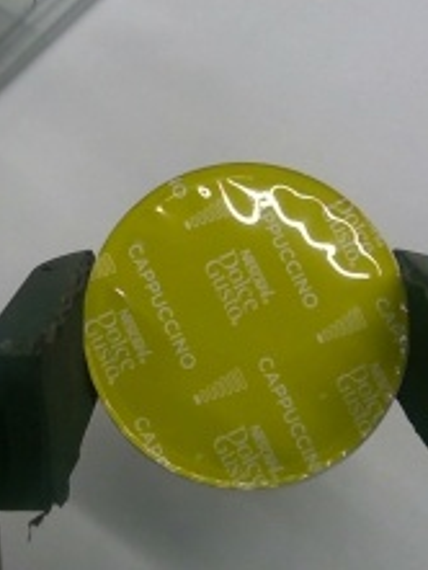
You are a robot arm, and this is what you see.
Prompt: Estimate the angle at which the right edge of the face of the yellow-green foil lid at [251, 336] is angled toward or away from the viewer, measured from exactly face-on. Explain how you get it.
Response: Normal (right, down, forward): x=0.02, y=-0.08, z=-1.00
Result: Away from the viewer by 5°.

